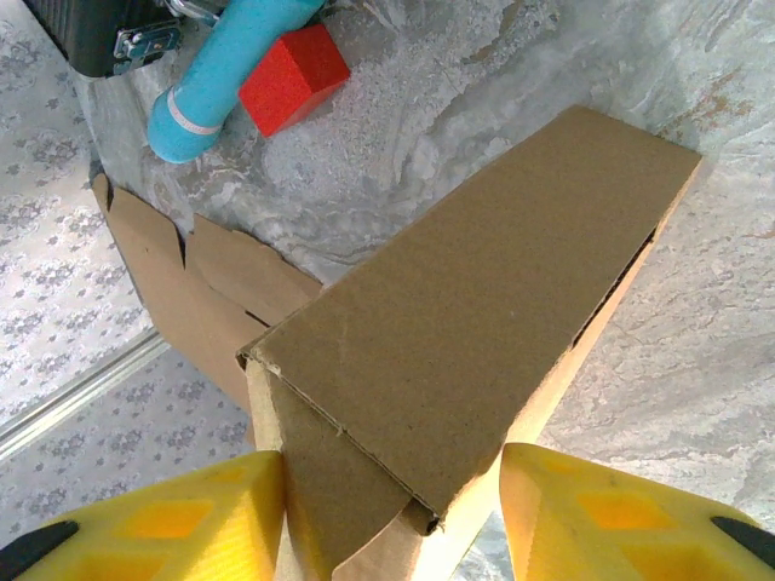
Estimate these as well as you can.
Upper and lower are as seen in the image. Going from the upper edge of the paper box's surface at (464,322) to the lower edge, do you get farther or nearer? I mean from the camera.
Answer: Nearer.
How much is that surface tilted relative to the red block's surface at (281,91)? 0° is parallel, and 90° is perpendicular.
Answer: 89 degrees.
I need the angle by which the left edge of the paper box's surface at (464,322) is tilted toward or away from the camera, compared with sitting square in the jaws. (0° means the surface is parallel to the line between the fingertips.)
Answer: Toward by 5 degrees.
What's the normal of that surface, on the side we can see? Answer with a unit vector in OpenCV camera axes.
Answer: (0.06, -0.65, -0.76)
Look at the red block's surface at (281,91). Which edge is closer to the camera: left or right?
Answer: Right.
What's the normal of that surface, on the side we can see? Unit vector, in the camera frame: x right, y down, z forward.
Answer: (-0.61, 0.56, -0.55)
